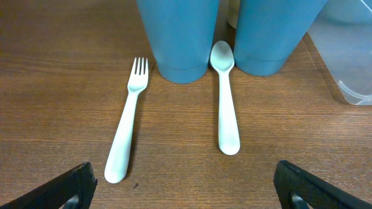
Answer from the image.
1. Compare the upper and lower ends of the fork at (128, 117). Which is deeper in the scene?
The upper end
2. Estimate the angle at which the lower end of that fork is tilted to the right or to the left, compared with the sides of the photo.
15 degrees to the left
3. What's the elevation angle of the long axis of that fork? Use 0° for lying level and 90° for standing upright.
2 degrees
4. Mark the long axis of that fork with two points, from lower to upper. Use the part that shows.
(111, 183) and (143, 57)
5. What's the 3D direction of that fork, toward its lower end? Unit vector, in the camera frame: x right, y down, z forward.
(-0.06, 0.83, -0.56)
